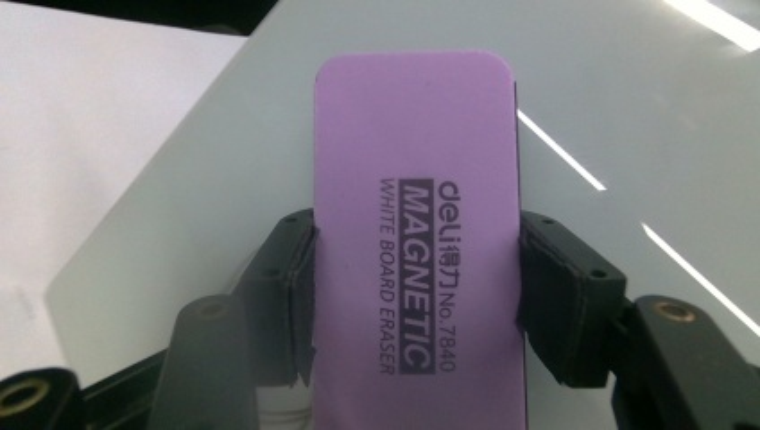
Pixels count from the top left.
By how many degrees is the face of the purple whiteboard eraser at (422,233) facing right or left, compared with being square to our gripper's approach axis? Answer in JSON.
{"direction": "left", "degrees": 2}
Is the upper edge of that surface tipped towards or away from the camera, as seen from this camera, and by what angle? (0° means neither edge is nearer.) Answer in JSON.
{"direction": "none", "degrees": 0}
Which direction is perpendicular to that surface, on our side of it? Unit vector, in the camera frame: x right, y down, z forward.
x=-0.03, y=-0.05, z=-1.00
